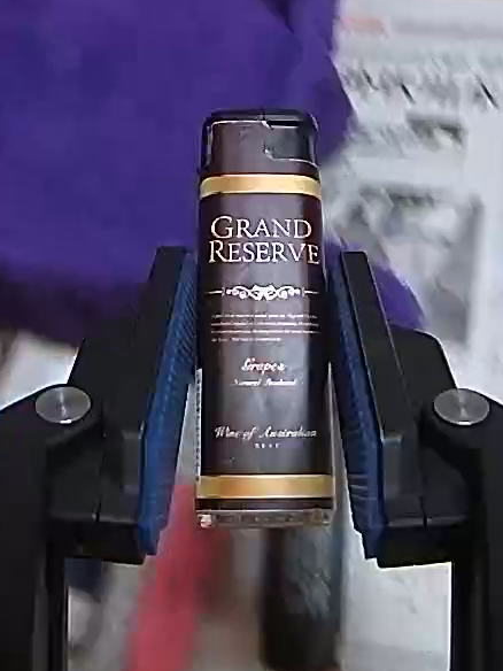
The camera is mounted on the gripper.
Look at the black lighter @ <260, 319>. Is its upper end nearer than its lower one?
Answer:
No
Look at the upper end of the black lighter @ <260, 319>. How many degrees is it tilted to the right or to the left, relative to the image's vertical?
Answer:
0 degrees
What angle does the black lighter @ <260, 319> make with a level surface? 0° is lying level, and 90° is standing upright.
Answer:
10 degrees
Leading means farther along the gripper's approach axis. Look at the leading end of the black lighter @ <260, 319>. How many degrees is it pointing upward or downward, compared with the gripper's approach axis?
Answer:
42 degrees up
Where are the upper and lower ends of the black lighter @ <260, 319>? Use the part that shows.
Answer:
<259, 111> and <262, 526>
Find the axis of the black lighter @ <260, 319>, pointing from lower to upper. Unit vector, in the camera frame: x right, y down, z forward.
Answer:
(0.00, -0.97, 0.24)
